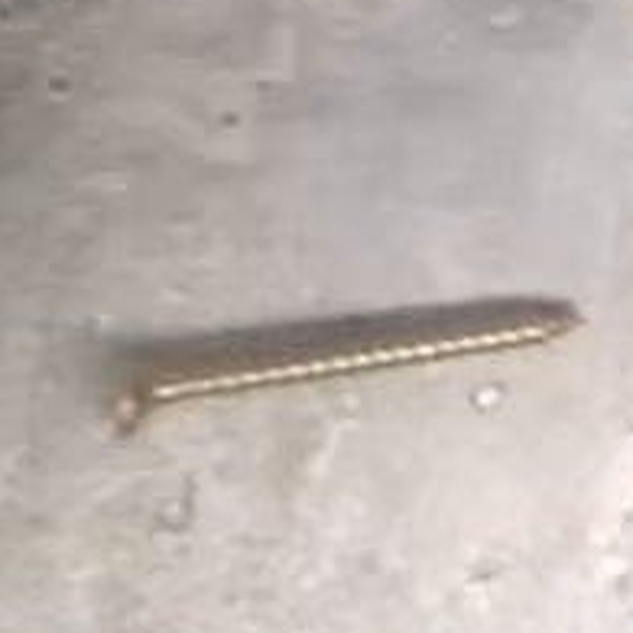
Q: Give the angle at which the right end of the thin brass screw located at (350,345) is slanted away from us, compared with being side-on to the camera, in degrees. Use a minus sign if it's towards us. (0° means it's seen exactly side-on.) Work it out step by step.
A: Ends: right (578,313); left (115,379)
Axis, left to right (right, down, forward): [0.99, -0.11, 0.10]
Result: 7
